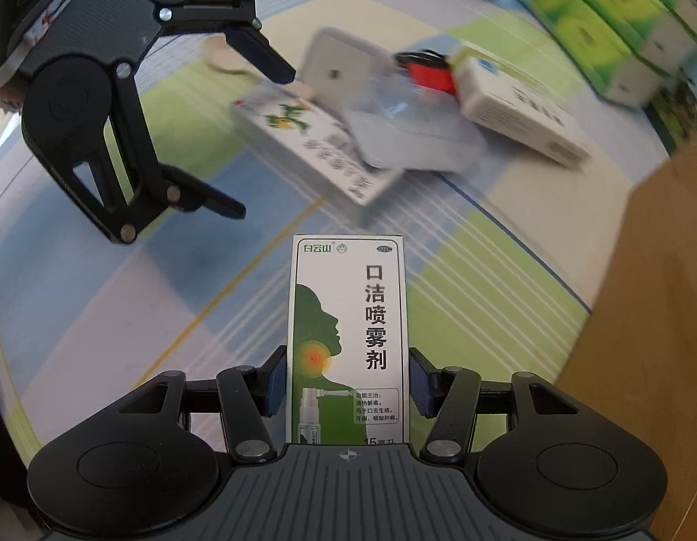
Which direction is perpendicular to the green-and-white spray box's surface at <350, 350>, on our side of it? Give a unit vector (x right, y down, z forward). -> [0.01, -0.39, -0.92]
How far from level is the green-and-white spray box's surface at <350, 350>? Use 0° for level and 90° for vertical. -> 6°.
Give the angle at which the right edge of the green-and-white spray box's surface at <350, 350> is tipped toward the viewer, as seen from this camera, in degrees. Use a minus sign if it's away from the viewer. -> -1
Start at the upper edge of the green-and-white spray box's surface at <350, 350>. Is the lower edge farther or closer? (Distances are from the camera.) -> Closer.
